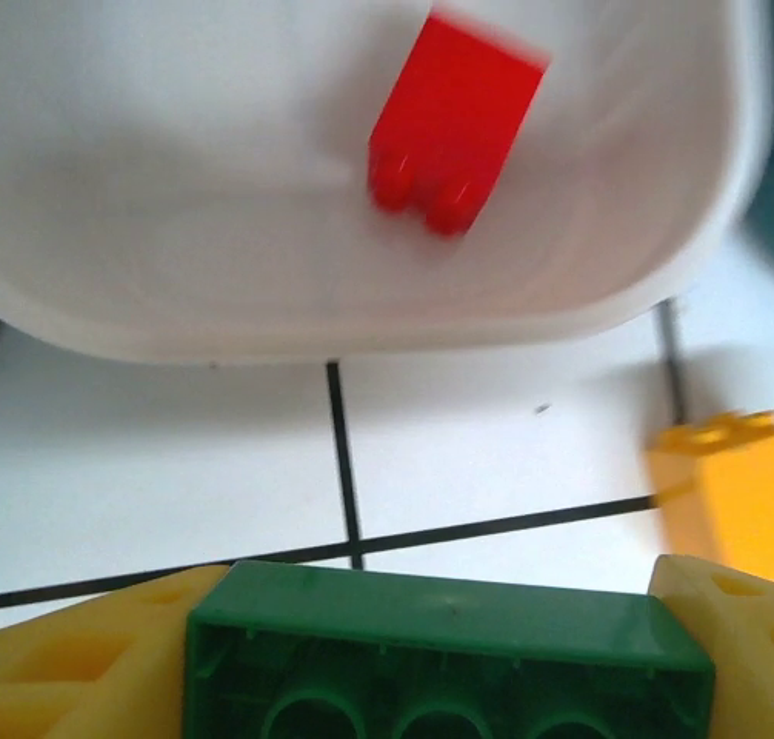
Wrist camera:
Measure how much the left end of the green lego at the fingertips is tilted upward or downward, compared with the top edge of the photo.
2 degrees up
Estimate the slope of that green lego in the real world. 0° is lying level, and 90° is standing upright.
6 degrees
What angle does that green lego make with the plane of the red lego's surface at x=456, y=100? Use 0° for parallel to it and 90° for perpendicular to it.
7 degrees
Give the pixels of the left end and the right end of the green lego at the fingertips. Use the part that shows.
x=183, y=648 and x=713, y=667
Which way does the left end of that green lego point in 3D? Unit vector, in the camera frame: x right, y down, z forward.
(-1.00, -0.03, 0.07)
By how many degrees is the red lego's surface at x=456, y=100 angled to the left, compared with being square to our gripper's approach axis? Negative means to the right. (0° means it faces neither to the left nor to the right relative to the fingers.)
-7
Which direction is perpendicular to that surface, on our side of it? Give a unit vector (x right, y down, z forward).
(0.05, -0.02, -1.00)
